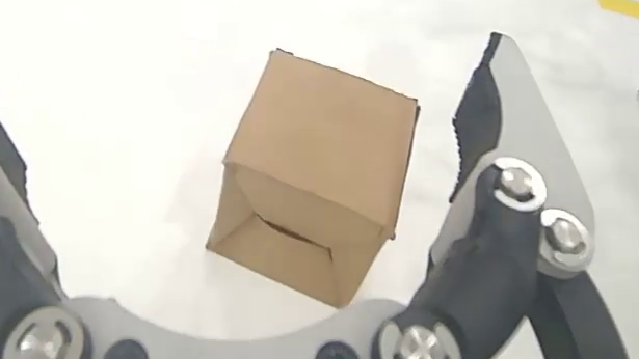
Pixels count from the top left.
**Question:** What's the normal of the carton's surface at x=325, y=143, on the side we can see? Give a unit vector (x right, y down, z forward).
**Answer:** (0.24, -0.51, -0.83)

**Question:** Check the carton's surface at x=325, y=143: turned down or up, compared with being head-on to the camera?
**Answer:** up

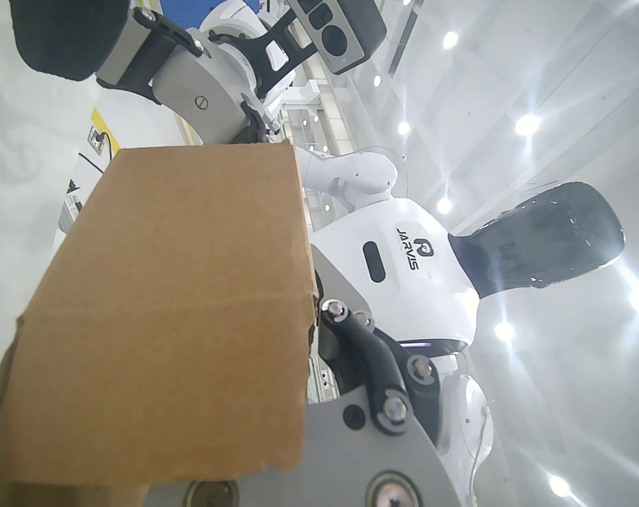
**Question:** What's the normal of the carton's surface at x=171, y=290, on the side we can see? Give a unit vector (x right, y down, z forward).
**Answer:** (0.09, -0.58, -0.81)

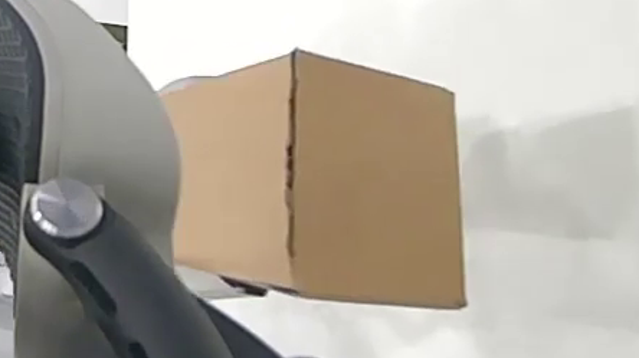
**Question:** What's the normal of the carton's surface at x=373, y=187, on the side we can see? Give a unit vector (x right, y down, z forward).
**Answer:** (0.66, -0.06, -0.75)

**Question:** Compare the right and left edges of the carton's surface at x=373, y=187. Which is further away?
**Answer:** right

